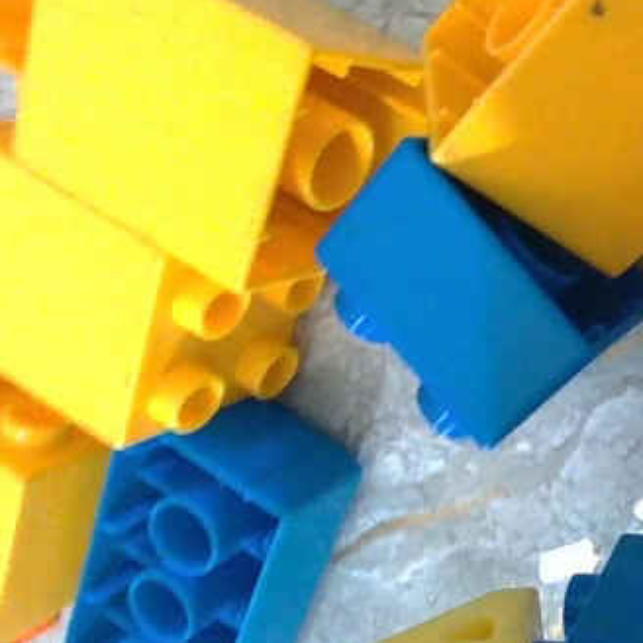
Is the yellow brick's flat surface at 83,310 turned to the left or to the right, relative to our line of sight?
To the left.

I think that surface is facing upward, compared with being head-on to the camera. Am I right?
No.

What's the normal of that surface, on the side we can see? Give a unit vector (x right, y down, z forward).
x=-0.61, y=0.23, z=-0.76

